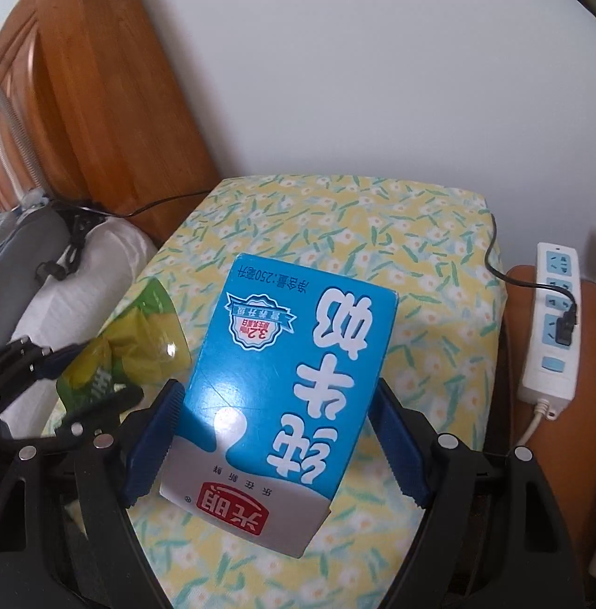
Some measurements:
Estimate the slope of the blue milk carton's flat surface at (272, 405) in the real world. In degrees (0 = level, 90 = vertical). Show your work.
Normal (right, down, forward): [-0.16, -0.25, -0.95]
Up: [-0.20, -0.57, -0.80]
Result: 21°

